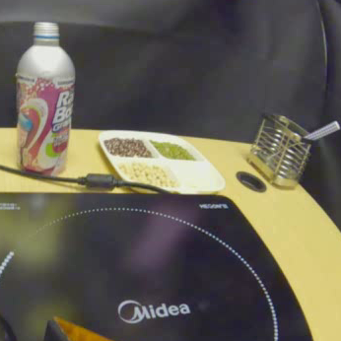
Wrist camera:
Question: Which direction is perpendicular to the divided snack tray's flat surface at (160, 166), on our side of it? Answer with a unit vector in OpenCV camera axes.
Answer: [0.26, -0.85, -0.46]

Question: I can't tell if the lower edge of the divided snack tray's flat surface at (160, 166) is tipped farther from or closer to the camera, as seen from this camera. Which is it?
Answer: closer

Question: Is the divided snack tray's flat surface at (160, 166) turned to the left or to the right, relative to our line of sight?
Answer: right

